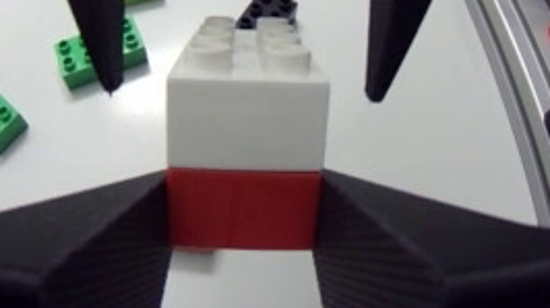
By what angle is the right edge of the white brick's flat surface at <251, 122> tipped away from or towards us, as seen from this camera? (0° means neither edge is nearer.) 1 degree away from us
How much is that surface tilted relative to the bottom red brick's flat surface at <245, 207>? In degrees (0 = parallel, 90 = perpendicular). 3 degrees
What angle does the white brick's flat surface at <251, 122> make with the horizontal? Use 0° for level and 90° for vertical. 51 degrees
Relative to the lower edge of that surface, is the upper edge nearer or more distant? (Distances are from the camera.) nearer
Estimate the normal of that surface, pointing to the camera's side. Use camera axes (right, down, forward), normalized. x=0.06, y=0.48, z=-0.88
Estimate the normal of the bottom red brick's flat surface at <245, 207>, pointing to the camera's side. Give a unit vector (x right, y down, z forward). x=0.08, y=0.43, z=-0.90
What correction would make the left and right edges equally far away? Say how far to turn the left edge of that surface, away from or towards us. turn it 2 degrees away from us
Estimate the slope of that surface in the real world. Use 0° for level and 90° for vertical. 48 degrees
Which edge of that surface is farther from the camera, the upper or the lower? the lower edge
